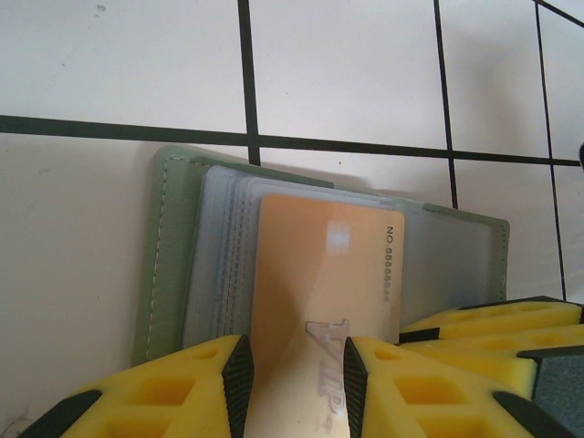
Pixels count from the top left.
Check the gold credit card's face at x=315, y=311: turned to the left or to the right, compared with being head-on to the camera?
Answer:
right
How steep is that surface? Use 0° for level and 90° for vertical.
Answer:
3°
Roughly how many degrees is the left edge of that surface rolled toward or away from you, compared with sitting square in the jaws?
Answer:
30° toward
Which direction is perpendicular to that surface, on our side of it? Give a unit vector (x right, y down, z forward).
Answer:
(0.49, -0.03, -0.87)
